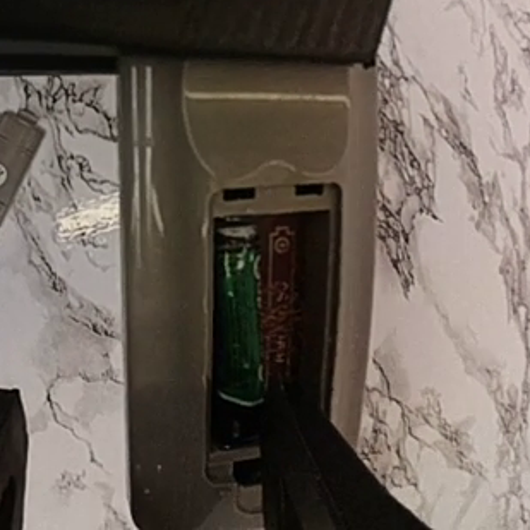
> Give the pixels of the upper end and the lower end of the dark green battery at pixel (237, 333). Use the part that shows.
(236, 219) and (235, 446)
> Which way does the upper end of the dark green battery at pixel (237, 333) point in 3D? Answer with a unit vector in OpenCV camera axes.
x=-0.01, y=-0.97, z=-0.26
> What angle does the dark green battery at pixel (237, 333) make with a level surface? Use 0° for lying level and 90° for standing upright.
7°
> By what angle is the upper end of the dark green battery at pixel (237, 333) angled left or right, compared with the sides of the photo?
0°
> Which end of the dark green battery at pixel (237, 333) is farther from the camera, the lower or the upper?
Lower
